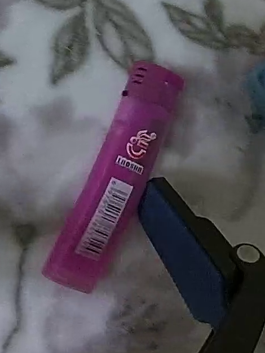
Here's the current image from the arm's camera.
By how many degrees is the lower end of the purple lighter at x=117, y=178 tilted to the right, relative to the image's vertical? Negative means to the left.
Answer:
-24
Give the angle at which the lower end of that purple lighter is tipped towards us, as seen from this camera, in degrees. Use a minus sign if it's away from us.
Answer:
4
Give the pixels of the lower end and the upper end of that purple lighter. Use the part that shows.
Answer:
x=63, y=285 and x=159, y=65
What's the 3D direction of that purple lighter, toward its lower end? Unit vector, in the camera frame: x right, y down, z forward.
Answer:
[-0.38, 0.92, -0.09]
